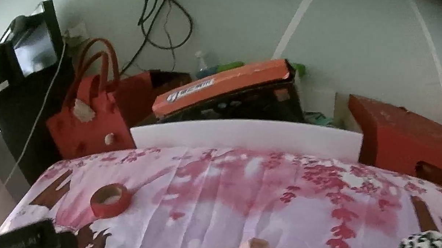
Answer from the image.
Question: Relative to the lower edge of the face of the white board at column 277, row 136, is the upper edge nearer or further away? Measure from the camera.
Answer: Nearer.

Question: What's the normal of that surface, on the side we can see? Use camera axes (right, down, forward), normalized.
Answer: x=-0.31, y=0.13, z=-0.94

